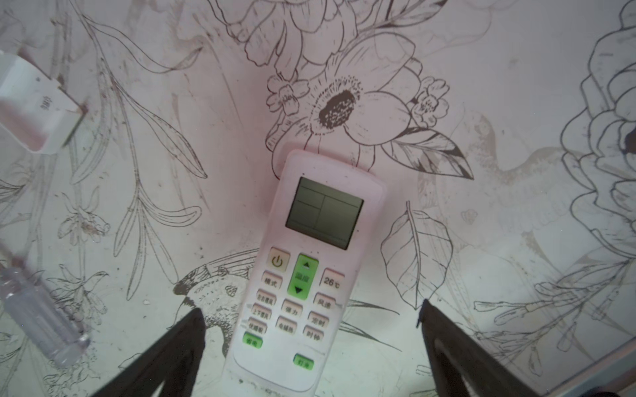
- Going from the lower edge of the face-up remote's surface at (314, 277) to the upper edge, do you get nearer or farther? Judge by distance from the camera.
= Nearer
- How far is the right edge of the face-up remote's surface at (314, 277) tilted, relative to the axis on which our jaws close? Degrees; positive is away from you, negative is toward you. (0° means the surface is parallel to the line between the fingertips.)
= -7
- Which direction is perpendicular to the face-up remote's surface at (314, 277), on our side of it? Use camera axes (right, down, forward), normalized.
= [-0.08, 0.10, -0.99]
